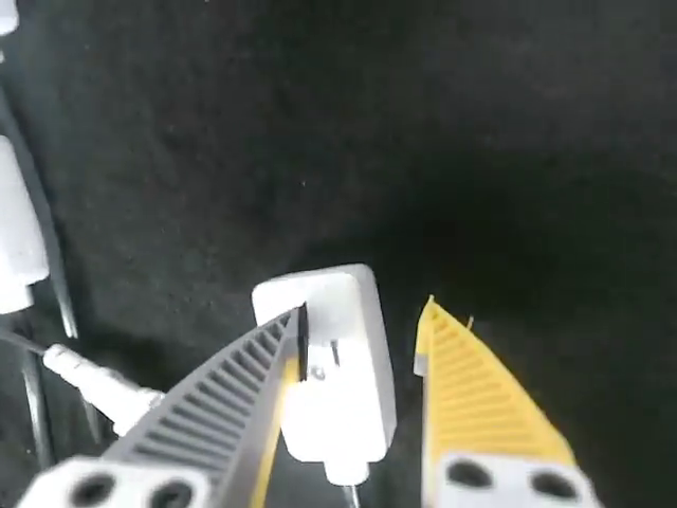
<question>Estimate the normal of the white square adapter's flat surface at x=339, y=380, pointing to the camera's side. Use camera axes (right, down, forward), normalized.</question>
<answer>x=-0.27, y=0.19, z=-0.94</answer>
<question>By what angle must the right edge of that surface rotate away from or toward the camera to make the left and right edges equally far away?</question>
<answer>Turn it away from the camera by 17 degrees.</answer>
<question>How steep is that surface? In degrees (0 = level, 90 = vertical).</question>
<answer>2 degrees.</answer>
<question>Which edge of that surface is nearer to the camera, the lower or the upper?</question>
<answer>Upper.</answer>
